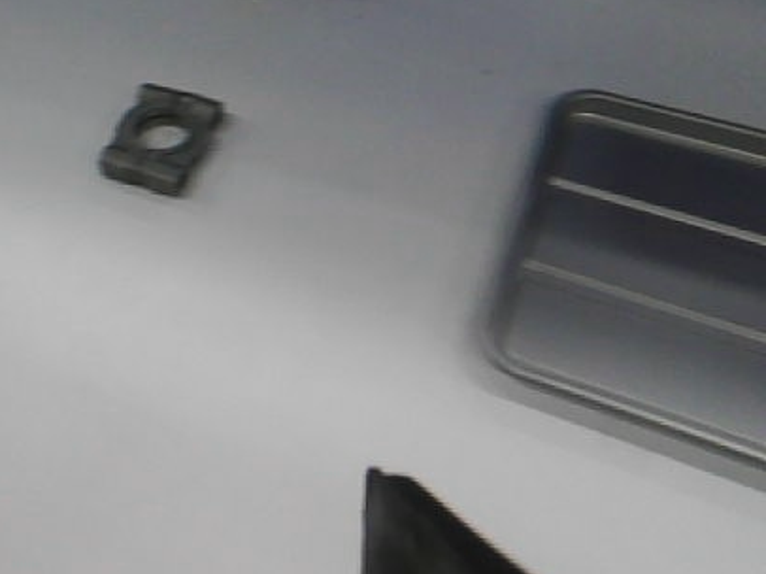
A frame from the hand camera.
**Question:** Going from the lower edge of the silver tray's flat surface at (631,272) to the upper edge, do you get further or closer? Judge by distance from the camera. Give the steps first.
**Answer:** Normal (right, down, forward): (0.09, -0.55, -0.83)
Result: Further.

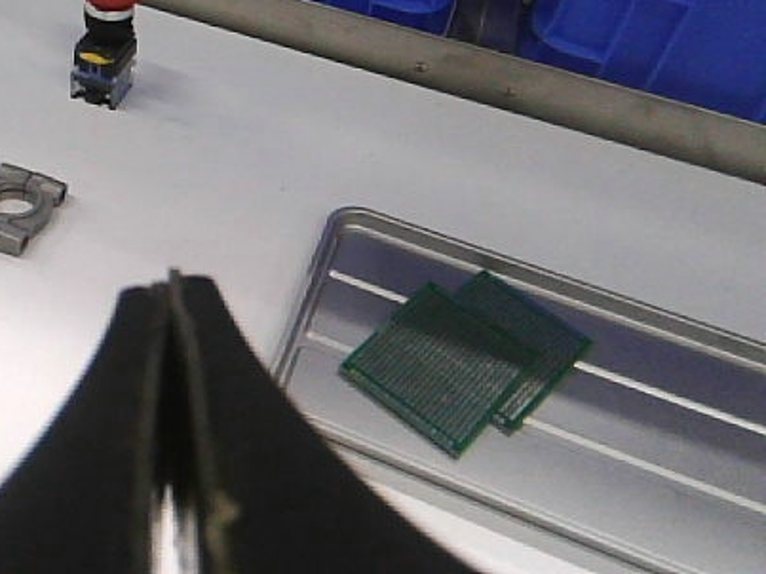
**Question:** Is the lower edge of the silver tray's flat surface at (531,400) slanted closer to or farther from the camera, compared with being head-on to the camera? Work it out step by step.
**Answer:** Normal (right, down, forward): (0.24, -0.69, -0.68)
Result: Closer to the camera.

